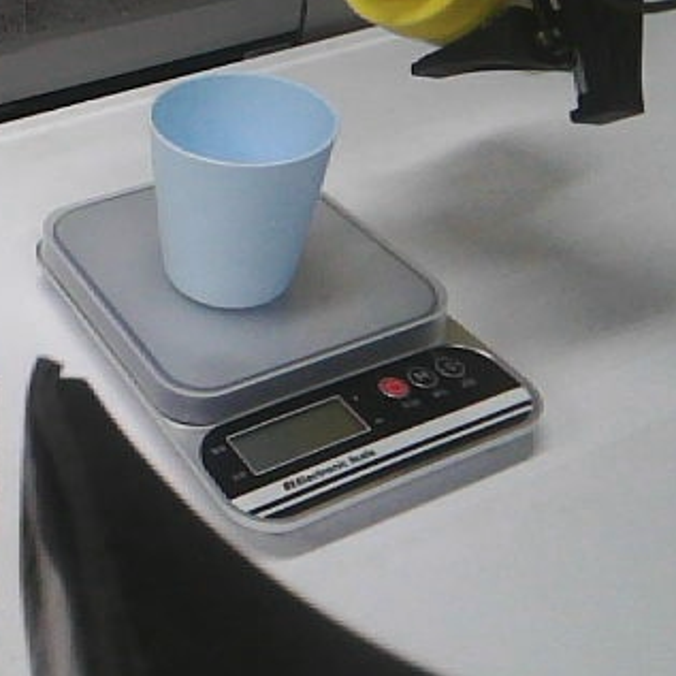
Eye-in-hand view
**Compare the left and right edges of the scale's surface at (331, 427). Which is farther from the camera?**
right

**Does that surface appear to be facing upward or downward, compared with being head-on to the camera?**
up

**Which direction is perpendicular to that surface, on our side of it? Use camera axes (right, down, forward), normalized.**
(0.19, -0.68, -0.71)

